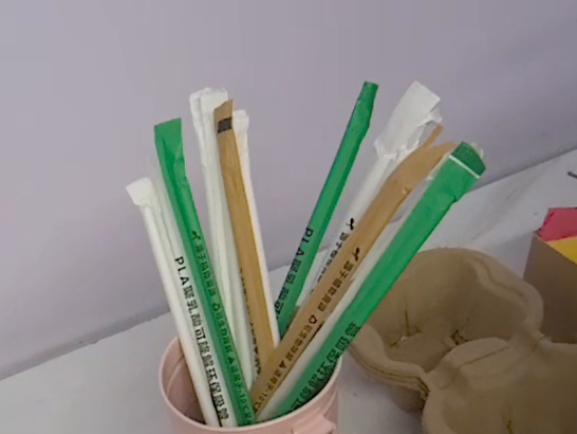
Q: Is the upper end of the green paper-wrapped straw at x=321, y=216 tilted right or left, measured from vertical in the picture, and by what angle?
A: Right by 22°
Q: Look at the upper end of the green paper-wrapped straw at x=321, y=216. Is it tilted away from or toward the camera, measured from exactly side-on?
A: Toward the camera
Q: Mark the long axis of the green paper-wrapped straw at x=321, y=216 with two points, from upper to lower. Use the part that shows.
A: x=375, y=83 and x=274, y=333
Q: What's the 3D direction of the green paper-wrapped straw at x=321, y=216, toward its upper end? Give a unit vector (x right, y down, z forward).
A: [0.33, -0.92, -0.21]
